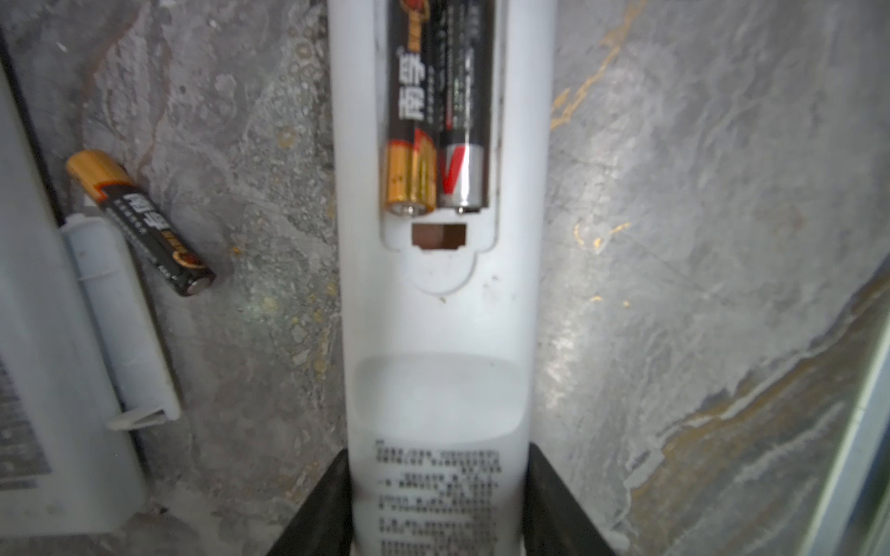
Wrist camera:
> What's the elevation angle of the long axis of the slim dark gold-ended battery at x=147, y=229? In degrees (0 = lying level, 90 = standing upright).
1°
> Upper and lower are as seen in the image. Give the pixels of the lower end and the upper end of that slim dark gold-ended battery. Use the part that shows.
x=200, y=291 and x=82, y=151
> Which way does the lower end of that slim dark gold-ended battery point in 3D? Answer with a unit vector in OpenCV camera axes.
[0.64, 0.77, 0.06]
